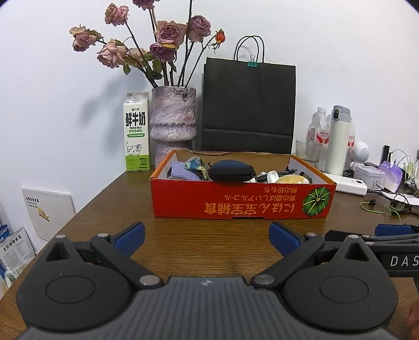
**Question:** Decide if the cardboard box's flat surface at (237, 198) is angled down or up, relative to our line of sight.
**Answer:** Down

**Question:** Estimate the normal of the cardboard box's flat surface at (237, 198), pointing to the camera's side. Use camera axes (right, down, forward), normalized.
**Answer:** x=0.00, y=0.38, z=-0.92

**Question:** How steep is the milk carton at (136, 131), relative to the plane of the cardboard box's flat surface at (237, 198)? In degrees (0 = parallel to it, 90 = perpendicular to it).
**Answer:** 6 degrees

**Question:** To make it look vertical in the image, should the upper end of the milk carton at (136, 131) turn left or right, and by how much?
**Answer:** Turn it 3 degrees right

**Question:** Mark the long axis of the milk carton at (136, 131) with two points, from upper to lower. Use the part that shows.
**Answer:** (135, 92) and (139, 170)

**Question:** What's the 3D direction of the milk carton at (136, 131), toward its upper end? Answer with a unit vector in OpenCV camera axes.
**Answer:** x=0.01, y=-0.96, z=-0.28

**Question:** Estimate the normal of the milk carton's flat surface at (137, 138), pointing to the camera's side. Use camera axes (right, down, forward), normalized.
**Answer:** x=0.19, y=0.29, z=-0.94

